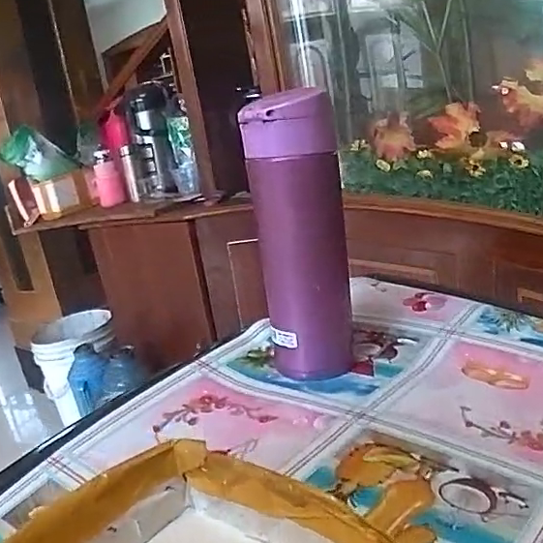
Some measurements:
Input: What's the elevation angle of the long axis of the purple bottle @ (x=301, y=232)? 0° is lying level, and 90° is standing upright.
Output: 89°
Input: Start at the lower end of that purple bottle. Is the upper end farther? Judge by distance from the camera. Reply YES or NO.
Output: NO
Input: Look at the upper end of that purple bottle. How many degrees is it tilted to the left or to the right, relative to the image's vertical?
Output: 6° to the left
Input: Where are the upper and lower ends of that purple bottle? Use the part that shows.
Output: (x=284, y=89) and (x=314, y=379)
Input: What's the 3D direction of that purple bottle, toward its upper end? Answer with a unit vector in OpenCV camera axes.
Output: [-0.10, -0.96, -0.26]
